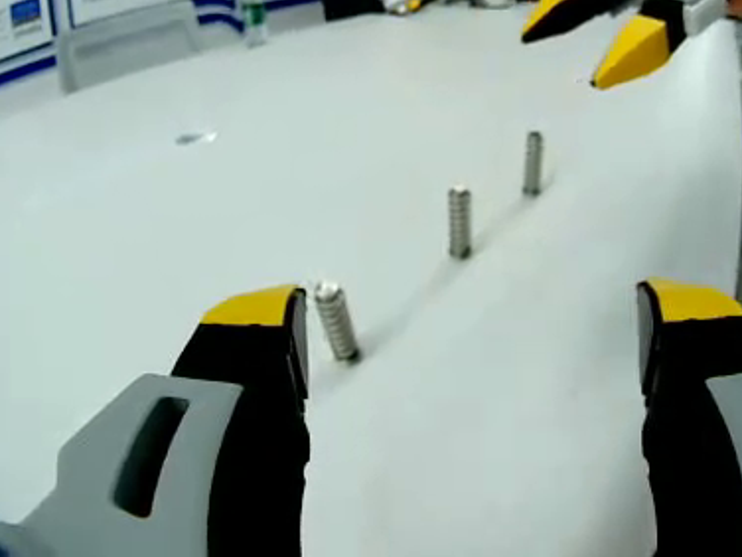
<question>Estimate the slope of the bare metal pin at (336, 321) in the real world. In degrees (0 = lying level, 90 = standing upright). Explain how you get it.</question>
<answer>Ends: upper (325, 282); lower (349, 361)
Axis, lower to upper (right, down, forward): [-0.12, -0.72, -0.69]
Up: [-0.13, -0.71, -0.69]
Result: 89°</answer>
